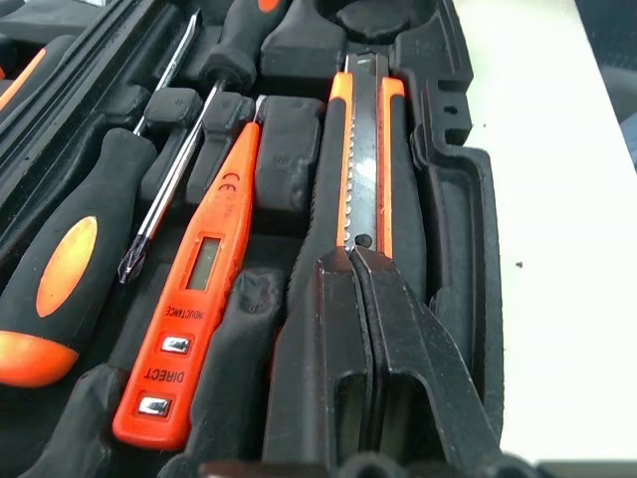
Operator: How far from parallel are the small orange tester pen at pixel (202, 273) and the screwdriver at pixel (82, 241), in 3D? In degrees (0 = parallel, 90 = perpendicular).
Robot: 5°
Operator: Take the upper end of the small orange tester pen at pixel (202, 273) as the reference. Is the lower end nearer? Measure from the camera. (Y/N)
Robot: Y
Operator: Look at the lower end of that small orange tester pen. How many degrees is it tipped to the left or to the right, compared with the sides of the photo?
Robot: left by 19°
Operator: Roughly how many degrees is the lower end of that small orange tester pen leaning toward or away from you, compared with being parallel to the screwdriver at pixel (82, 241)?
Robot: away by 2°
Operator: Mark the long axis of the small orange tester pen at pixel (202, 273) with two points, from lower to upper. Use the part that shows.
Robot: (142, 447) and (256, 120)
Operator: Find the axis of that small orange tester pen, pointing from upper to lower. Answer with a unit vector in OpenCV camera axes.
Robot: (-0.15, 0.83, -0.54)
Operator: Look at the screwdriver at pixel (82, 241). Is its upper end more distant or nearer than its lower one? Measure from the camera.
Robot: more distant
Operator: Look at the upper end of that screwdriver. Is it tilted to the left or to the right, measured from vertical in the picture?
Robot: right
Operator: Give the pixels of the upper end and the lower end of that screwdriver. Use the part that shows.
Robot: (142, 117) and (14, 385)
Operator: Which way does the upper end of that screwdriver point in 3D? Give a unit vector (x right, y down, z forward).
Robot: (0.07, -0.83, 0.56)
